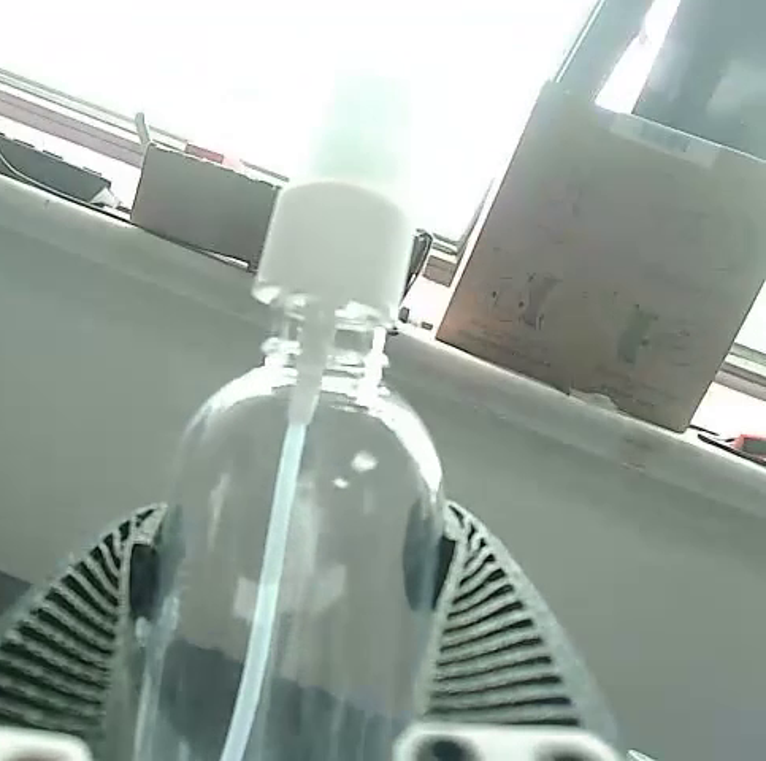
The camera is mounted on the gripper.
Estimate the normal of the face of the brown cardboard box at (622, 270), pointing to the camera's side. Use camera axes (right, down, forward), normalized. [0.04, 0.17, -0.98]
